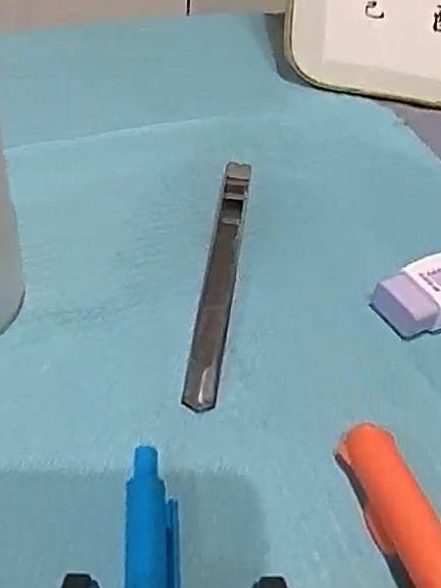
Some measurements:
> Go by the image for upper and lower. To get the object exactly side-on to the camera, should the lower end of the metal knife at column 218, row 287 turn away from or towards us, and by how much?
turn it away from us by 49 deg
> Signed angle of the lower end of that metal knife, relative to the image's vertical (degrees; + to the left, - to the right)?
10
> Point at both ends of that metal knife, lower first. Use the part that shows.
column 195, row 412 and column 240, row 162
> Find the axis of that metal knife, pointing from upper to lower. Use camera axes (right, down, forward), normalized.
[-0.12, 0.69, -0.72]
